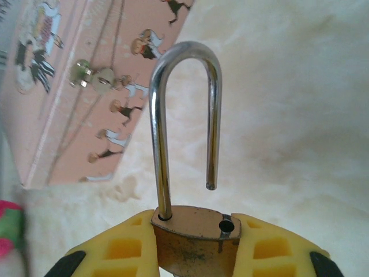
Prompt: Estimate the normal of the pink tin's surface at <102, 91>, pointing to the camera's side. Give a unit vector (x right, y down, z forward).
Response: x=0.64, y=0.54, z=-0.55

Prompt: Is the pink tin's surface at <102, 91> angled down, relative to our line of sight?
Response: yes

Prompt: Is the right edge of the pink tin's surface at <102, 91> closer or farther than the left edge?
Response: farther

